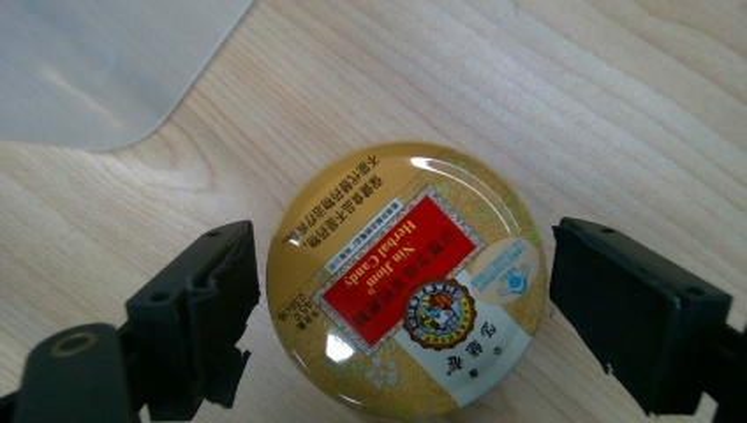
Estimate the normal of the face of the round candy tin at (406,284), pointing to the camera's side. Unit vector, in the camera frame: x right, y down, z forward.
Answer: (-0.01, 0.04, -1.00)
